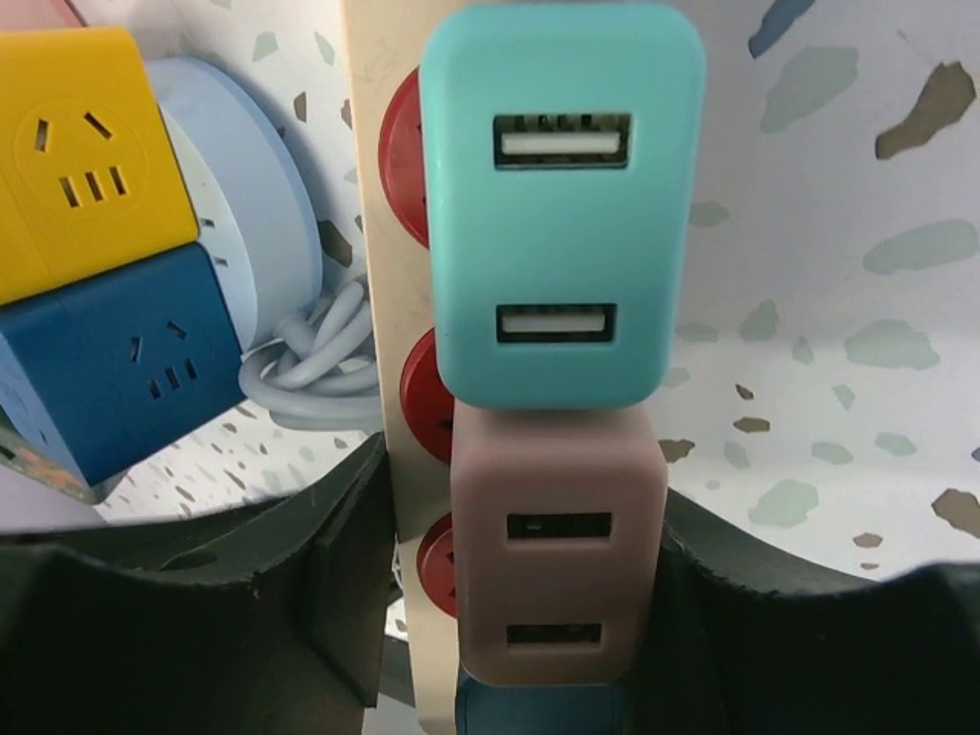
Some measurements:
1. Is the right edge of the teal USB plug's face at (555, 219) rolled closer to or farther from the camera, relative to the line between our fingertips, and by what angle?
3 degrees closer
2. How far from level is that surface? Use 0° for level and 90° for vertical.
28 degrees
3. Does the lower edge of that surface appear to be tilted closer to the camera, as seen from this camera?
no
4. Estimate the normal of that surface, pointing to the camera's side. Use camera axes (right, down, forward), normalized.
(-0.08, 0.44, -0.89)
